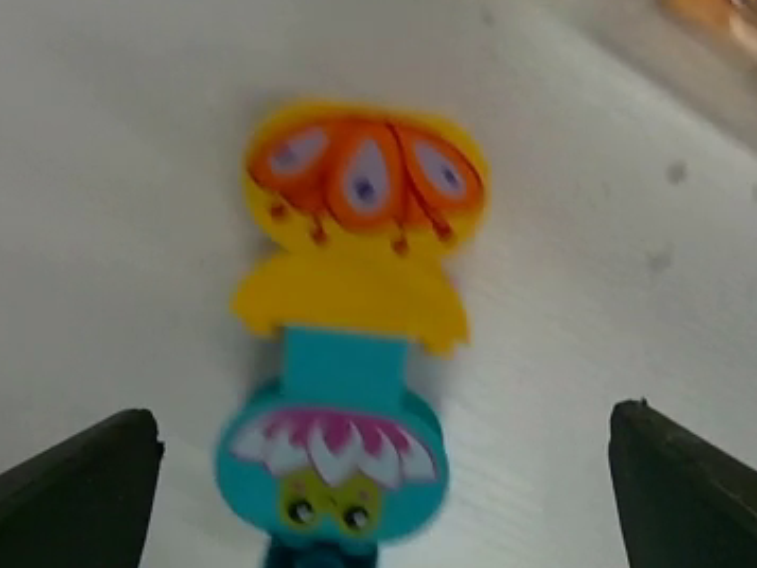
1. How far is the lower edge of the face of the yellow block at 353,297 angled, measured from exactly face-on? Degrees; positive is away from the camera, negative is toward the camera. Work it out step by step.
Normal (right, down, forward): (-0.05, 0.17, -0.98)
Result: 11
